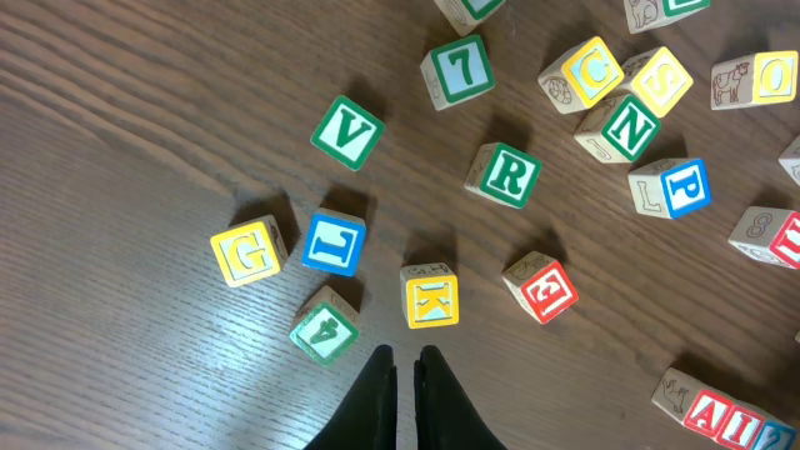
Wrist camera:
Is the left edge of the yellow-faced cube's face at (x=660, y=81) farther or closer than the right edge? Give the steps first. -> Normal (right, down, forward): [0.12, 0.15, -0.98]
Result: closer
